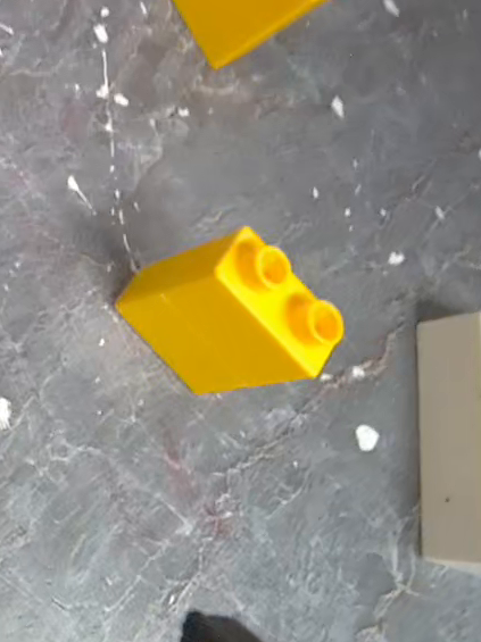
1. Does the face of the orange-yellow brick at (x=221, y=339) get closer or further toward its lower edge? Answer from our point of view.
Further.
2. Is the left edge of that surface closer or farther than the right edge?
Farther.
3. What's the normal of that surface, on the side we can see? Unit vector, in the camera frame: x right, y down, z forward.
(-0.43, 0.67, -0.60)
